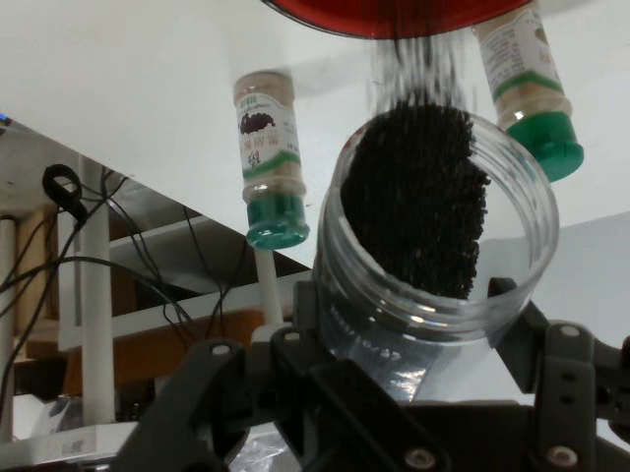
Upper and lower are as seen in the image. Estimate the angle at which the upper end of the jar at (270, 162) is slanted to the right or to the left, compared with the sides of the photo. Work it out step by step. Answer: Ends: upper (259, 72); lower (280, 248)
Result: 7 deg left.
